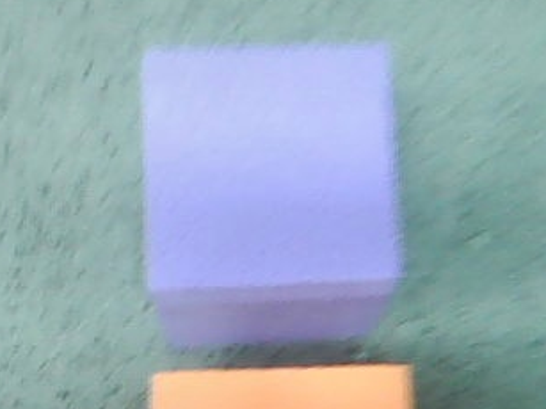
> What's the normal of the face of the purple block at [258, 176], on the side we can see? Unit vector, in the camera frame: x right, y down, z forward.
[-0.01, -0.35, -0.93]
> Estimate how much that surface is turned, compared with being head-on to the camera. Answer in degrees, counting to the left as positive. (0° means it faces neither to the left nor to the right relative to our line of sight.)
1
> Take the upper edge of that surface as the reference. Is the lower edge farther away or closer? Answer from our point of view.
closer
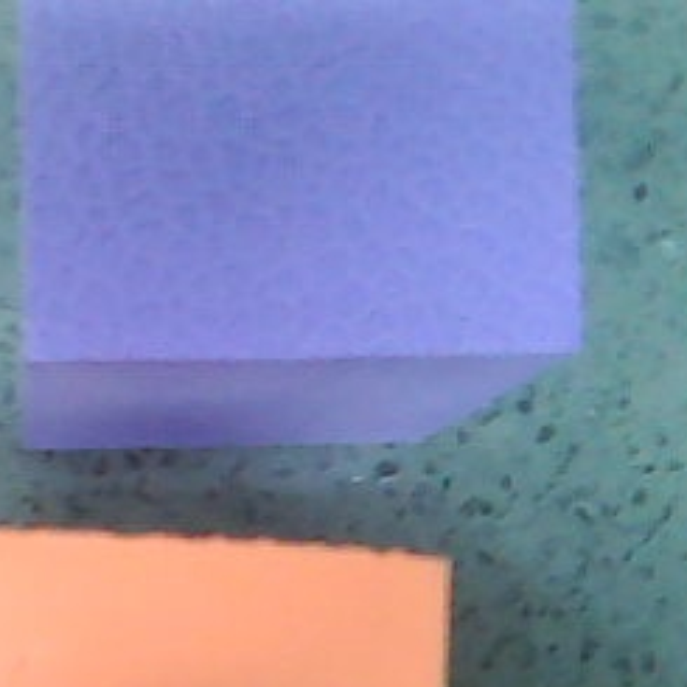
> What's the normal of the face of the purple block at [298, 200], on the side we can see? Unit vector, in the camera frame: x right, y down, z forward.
[0.20, -0.25, -0.95]
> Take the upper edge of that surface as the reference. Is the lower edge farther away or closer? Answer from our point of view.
closer
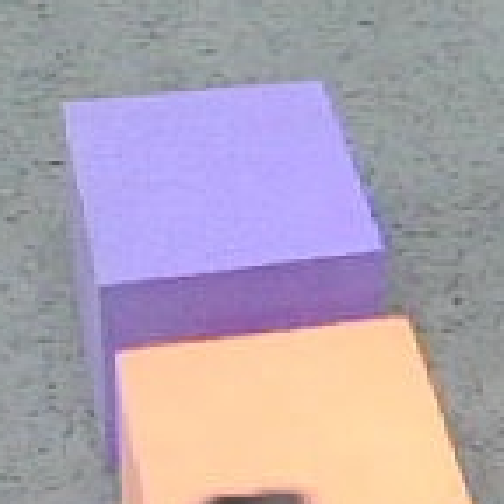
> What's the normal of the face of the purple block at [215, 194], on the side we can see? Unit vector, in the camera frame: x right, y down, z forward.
[0.00, -0.72, -0.69]
